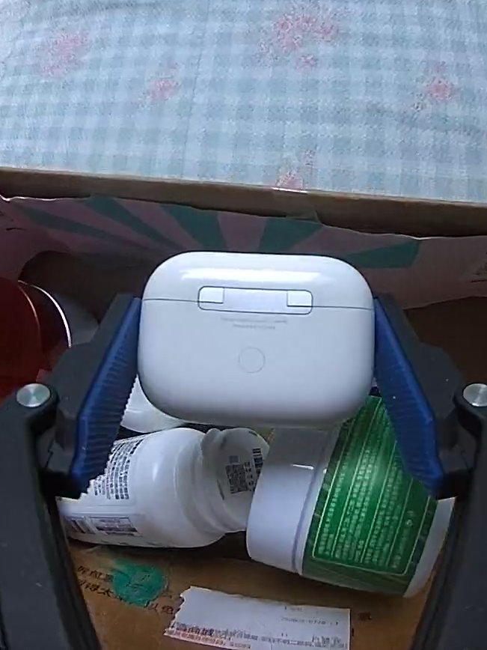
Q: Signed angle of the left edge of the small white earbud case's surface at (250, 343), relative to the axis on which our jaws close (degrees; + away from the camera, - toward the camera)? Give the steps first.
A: Normal (right, down, forward): x=-0.08, y=0.01, z=-1.00
Line between the fingertips: x=1.00, y=0.00, z=-0.01
Result: 4
